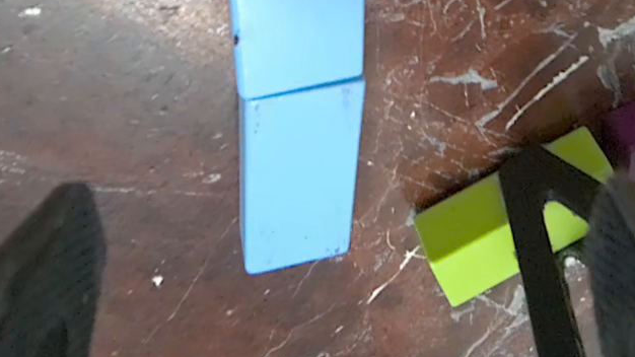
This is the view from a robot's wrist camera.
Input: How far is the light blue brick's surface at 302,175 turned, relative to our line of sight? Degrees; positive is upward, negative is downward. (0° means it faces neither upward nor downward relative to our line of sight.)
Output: -53
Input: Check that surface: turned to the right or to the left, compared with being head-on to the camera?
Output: right
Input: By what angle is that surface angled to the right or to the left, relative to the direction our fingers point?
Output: right by 14 degrees
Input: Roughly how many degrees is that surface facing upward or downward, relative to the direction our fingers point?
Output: down by 1 degree
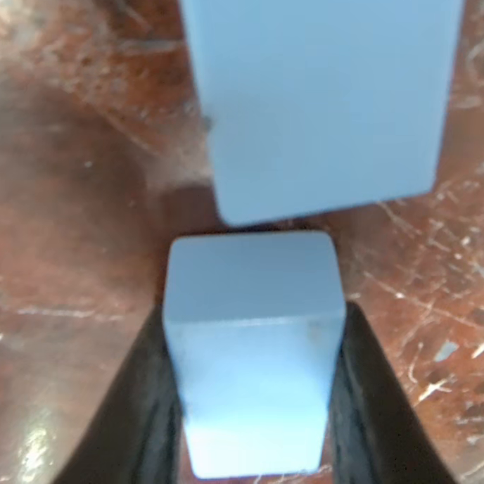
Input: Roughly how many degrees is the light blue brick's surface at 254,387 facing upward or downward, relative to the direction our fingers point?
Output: down by 7 degrees
